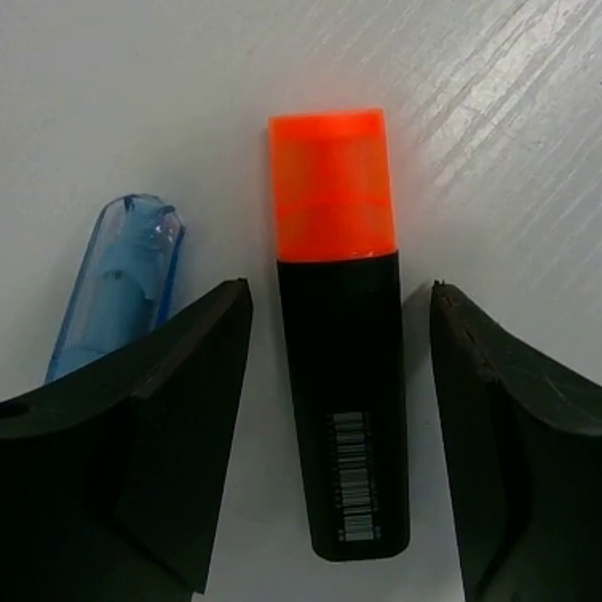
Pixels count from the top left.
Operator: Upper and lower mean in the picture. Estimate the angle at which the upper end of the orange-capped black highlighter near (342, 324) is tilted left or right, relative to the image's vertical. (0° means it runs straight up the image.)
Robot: left by 6 degrees
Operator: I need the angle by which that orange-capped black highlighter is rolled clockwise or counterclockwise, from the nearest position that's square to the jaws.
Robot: counterclockwise by 7 degrees
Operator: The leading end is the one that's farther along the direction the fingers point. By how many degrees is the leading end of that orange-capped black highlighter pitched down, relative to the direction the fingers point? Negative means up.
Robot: -50
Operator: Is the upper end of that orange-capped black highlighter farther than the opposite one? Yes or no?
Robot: no
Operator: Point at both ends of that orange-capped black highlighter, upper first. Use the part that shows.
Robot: (319, 113) and (368, 559)
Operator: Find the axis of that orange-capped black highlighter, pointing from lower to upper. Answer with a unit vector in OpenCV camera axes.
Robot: x=-0.12, y=-0.95, z=-0.28
